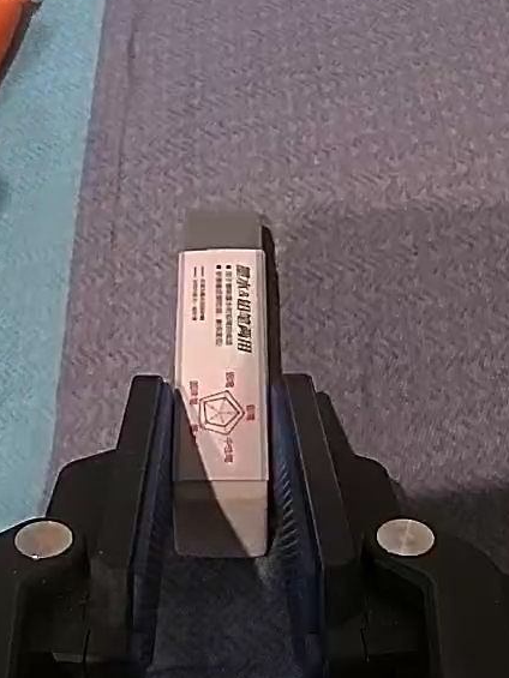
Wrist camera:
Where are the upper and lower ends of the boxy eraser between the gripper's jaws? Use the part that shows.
<223, 214> and <219, 557>
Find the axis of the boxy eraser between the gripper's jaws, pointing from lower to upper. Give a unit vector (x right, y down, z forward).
x=-0.01, y=-0.93, z=0.38
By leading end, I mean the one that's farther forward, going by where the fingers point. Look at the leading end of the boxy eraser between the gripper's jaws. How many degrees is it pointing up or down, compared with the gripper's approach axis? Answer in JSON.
{"direction": "up", "degrees": 43}
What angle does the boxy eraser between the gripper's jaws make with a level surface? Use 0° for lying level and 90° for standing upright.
1 degree
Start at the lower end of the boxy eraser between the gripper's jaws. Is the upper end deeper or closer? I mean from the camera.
deeper
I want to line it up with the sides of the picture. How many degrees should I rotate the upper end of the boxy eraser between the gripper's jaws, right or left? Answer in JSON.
{"turn": "left", "degrees": 1}
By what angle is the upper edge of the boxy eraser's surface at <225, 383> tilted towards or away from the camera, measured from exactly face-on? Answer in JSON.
{"direction": "away", "degrees": 20}
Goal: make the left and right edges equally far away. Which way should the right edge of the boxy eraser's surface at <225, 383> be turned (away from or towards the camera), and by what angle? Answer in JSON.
{"turn": "away", "degrees": 5}
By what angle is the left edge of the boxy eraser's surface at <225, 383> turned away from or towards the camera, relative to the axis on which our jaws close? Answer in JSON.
{"direction": "away", "degrees": 5}
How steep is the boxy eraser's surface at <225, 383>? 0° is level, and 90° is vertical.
10 degrees
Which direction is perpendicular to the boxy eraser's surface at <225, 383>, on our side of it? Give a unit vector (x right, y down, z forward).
x=-0.04, y=-0.39, z=-0.92
